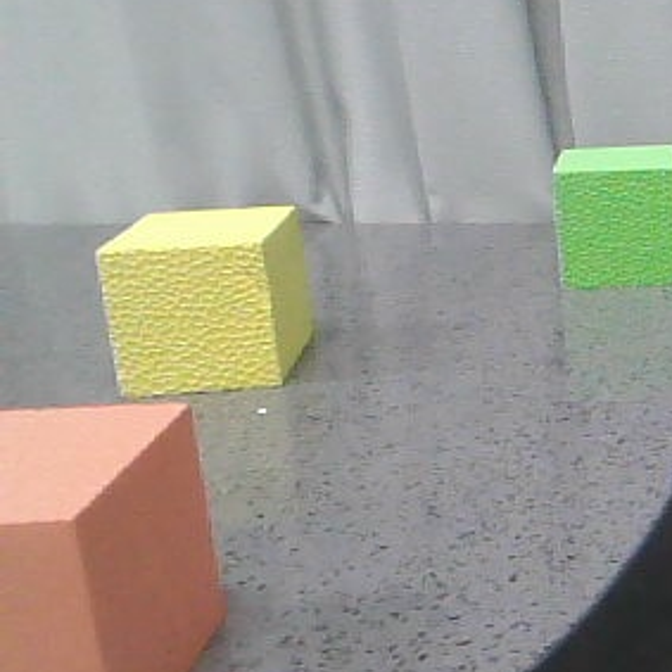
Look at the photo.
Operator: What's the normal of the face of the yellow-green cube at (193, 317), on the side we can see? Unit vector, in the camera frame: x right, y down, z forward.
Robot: [-0.12, 0.35, -0.93]
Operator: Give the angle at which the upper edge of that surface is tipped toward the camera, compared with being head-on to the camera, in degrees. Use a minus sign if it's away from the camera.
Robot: 20
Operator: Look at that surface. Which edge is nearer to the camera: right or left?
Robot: Right.
